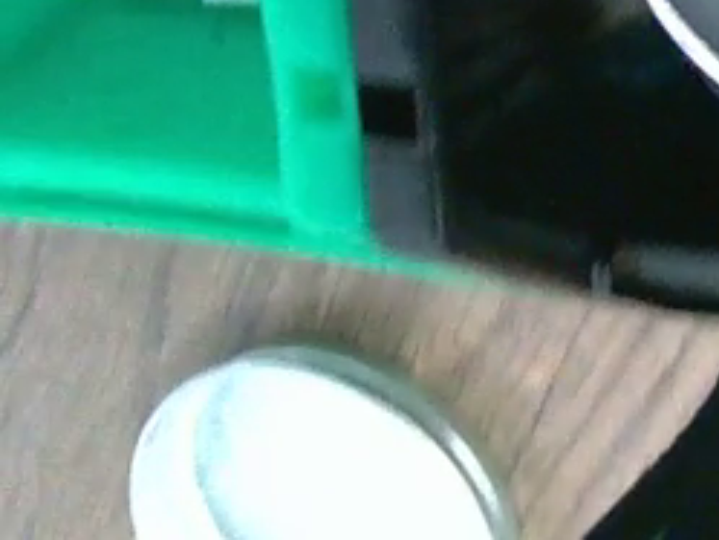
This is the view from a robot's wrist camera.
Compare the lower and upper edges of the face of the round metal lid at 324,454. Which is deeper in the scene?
Lower
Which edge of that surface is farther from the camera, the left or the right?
Left
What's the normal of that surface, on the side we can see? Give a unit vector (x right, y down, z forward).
(-0.56, 0.53, -0.64)
